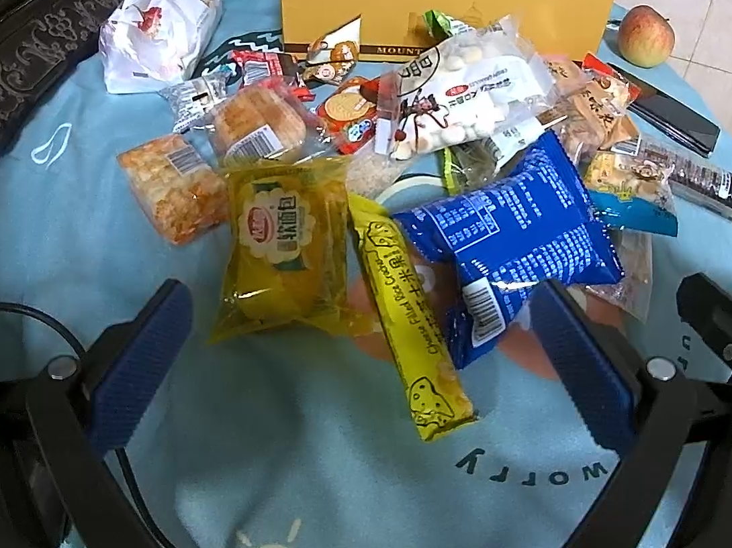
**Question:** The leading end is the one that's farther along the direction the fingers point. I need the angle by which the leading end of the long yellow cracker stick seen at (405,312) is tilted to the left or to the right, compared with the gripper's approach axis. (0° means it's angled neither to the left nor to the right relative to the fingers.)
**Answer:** 15° left.

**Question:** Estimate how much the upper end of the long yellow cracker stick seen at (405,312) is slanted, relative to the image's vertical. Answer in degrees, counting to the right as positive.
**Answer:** -20

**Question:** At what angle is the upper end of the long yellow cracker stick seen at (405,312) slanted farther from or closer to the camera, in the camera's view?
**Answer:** 27° farther.

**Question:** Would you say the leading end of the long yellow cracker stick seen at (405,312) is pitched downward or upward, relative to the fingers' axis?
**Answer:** Up.

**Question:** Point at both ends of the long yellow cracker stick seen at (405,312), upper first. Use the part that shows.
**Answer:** (361,187) and (449,435)

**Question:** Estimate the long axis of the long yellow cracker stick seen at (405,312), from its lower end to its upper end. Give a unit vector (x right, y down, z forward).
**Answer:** [-0.25, -0.82, 0.51]

